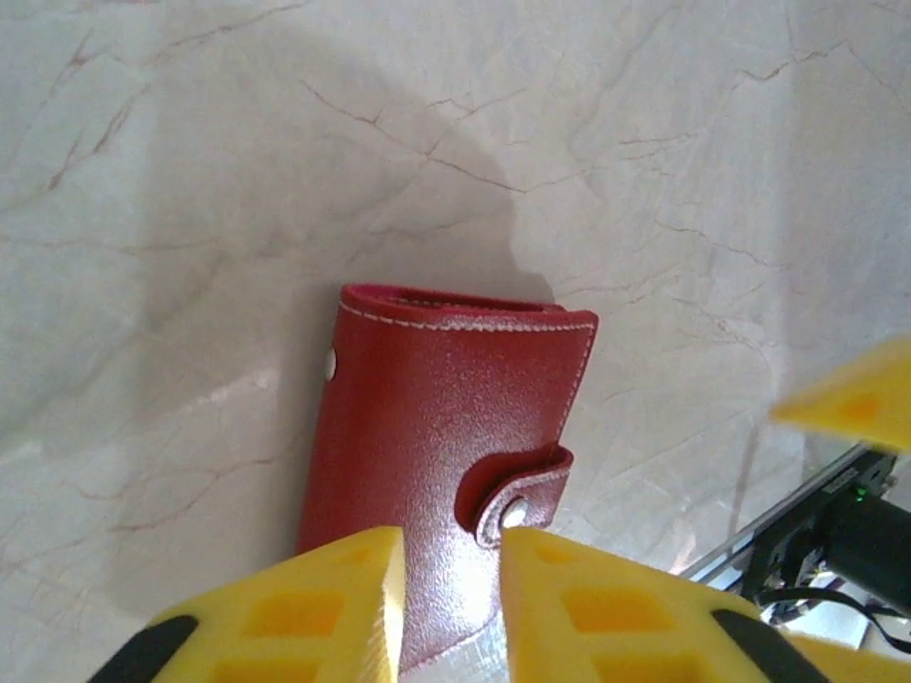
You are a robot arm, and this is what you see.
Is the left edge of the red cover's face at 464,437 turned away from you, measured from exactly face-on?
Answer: No.
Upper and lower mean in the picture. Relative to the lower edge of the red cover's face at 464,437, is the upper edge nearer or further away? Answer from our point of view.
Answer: Nearer.
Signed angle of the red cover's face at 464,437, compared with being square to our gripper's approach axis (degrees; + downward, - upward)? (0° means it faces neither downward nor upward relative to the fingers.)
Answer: -1
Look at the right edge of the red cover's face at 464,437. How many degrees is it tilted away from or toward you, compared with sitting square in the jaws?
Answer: Away by 33°.
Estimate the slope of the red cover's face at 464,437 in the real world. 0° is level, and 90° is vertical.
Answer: 1°.
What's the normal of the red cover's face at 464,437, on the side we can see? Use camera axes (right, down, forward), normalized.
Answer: (0.56, 0.35, -0.75)
